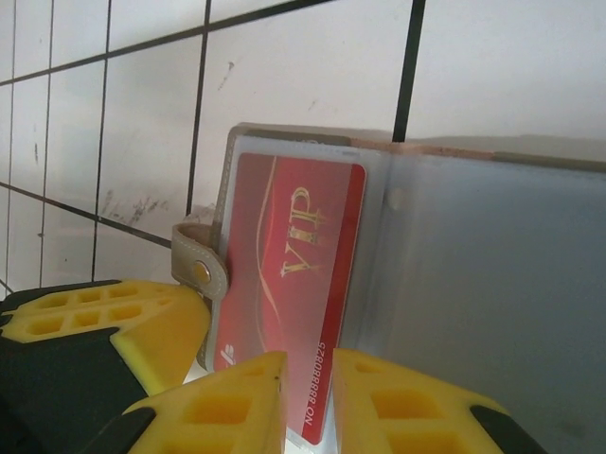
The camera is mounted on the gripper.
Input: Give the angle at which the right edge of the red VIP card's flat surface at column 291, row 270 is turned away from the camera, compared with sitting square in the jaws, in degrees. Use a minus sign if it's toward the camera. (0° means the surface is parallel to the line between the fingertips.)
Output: -38
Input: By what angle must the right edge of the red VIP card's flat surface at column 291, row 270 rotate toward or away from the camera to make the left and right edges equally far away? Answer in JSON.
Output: {"turn": "away", "degrees": 41}
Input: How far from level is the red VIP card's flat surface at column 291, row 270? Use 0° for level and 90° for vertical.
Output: 0°.
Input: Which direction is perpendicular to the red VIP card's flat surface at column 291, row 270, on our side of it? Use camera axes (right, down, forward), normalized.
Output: (-0.63, 0.01, -0.78)
